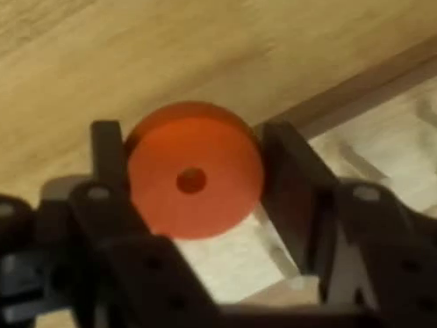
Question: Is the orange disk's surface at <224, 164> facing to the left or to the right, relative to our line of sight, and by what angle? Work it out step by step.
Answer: Normal (right, down, forward): [0.17, 0.37, -0.91]
Result: right by 11°

